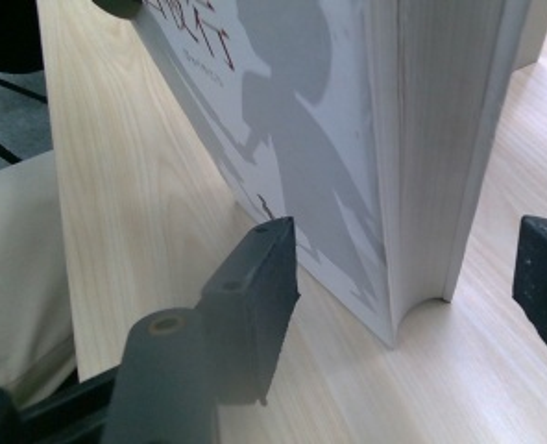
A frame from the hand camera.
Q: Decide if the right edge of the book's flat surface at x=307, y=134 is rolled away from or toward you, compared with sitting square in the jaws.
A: toward
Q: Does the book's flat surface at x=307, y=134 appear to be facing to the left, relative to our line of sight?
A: yes
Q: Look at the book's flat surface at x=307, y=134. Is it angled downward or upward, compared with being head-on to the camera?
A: down
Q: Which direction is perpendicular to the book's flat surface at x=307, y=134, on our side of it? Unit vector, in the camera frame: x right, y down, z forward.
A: x=-0.77, y=0.59, z=-0.26
